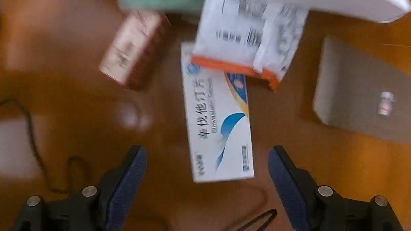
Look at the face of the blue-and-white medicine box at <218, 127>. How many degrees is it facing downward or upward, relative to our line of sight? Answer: Downward by 7 deg
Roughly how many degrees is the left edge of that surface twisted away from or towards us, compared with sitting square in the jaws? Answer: Away from us by 2 deg
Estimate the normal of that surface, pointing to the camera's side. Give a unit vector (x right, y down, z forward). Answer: x=-0.04, y=0.07, z=-1.00
